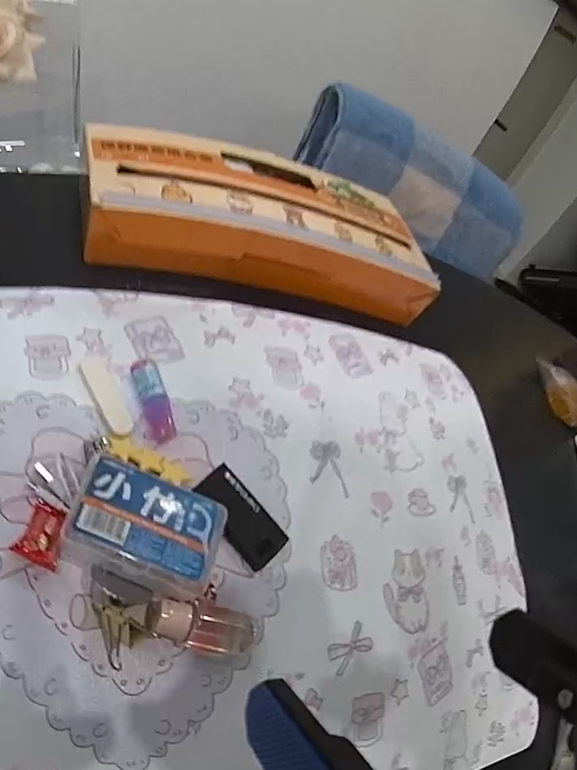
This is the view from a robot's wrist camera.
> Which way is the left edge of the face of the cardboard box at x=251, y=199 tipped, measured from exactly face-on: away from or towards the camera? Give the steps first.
Normal (right, down, forward): [0.47, -0.50, -0.73]
Result: Towards.
